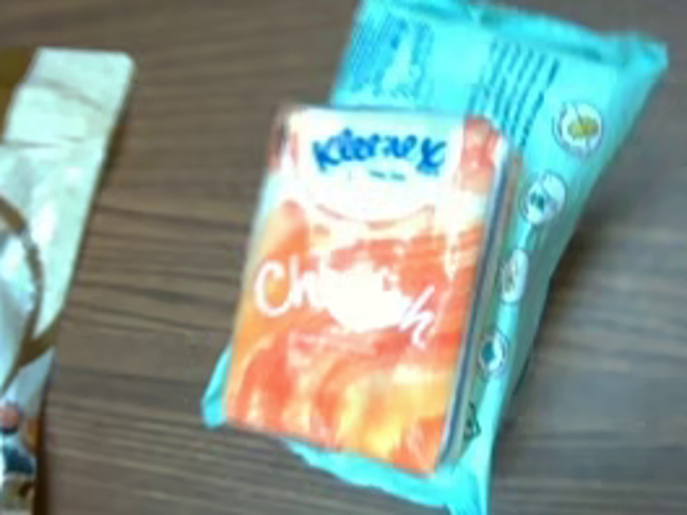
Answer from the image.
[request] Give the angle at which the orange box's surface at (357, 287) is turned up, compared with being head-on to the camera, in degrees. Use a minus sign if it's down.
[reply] 1
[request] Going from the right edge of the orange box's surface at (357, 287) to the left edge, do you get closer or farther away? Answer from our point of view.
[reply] farther away
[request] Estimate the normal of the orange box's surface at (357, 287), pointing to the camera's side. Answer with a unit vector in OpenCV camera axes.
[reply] x=-0.29, y=-0.05, z=-0.96
